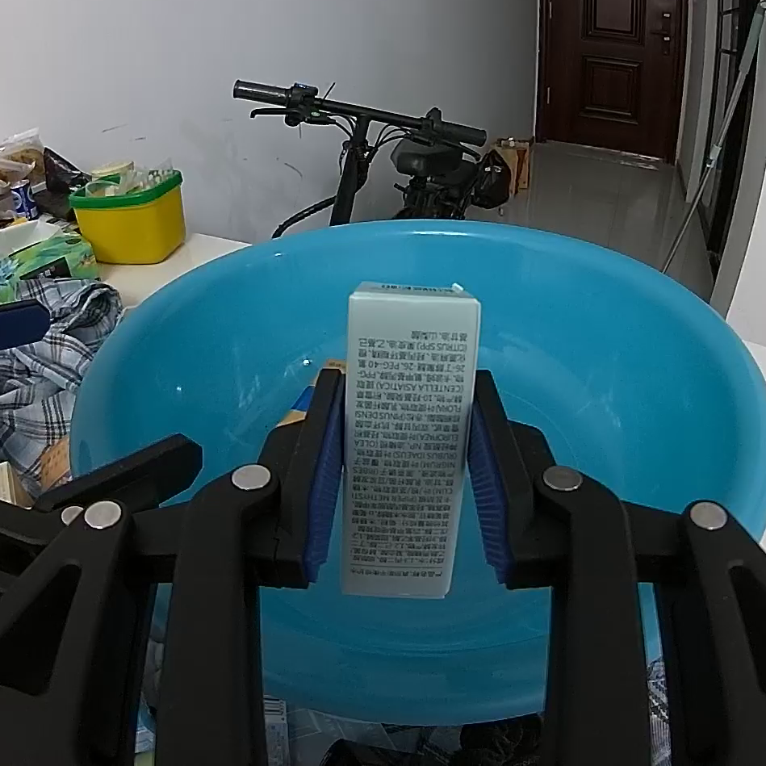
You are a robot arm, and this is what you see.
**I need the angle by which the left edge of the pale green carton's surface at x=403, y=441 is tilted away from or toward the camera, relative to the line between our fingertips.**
0°

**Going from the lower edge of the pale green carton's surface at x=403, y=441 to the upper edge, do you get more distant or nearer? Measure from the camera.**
nearer

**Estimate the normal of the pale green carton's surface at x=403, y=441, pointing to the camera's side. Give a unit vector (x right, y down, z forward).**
[-0.03, 0.26, -0.96]

